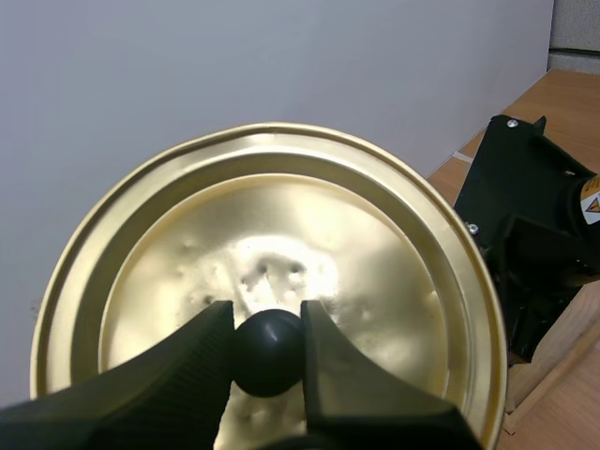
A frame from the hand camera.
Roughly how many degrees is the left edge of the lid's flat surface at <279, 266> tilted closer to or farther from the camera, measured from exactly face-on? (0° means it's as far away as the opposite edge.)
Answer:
4 degrees farther from the camera
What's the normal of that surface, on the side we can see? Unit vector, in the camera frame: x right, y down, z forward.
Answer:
[-0.02, -0.23, -0.97]
